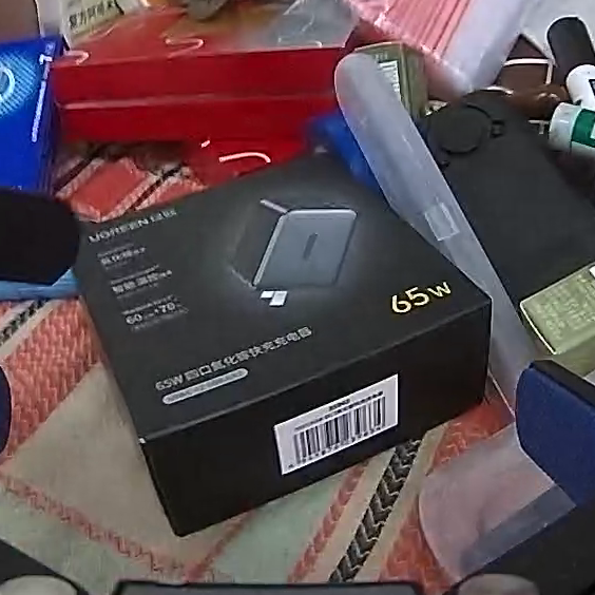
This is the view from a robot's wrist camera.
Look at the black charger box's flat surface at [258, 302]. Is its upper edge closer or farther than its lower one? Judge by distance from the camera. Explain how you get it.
Normal (right, down, forward): x=-0.08, y=-0.76, z=-0.65
Result: farther
